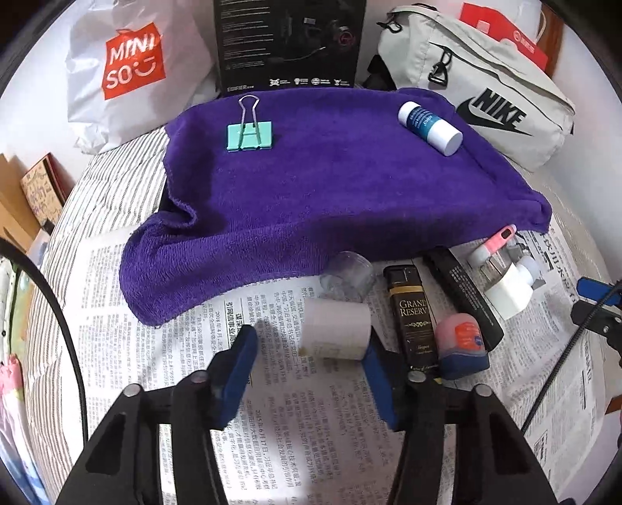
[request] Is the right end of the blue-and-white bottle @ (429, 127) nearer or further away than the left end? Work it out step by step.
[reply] Ends: right (457, 150); left (400, 107)
Axis, left to right (right, down, forward): x=0.51, y=0.76, z=-0.40
Result: nearer
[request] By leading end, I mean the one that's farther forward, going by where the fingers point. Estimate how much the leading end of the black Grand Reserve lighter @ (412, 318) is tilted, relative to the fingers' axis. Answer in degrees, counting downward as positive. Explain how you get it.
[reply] Ends: upper (398, 263); lower (422, 374)
Axis, lower to upper (right, down, forward): x=-0.07, y=-0.82, z=0.57
Fingers: x=-0.03, y=-0.19, z=0.98
Result: -44
